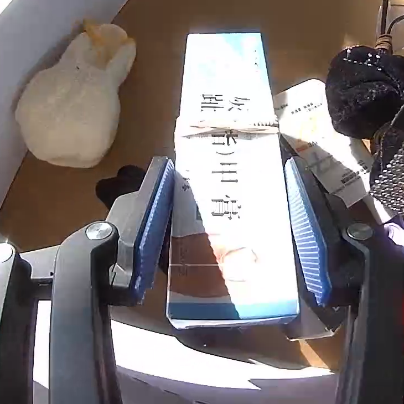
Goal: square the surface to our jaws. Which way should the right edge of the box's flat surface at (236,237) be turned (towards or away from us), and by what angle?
0 deg

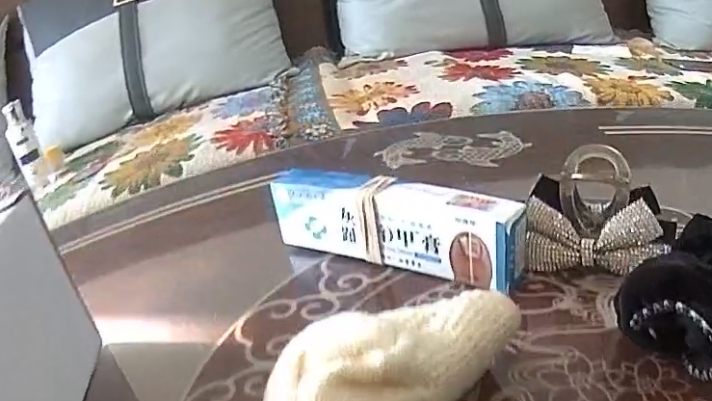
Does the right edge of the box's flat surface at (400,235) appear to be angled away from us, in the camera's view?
No

